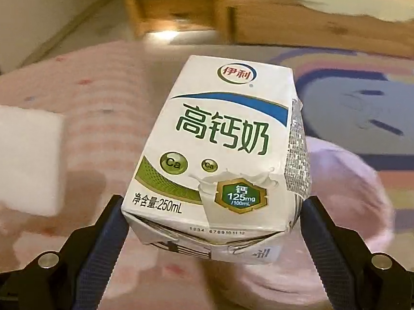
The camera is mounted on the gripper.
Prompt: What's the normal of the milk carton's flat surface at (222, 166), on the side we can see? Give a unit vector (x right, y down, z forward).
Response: (0.05, -0.59, -0.81)

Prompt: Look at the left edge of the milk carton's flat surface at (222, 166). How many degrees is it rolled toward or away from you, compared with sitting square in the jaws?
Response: toward by 4 degrees

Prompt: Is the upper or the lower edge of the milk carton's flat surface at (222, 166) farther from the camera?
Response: upper

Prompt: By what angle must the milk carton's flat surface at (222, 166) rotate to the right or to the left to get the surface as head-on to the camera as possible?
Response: turn it left by 6 degrees

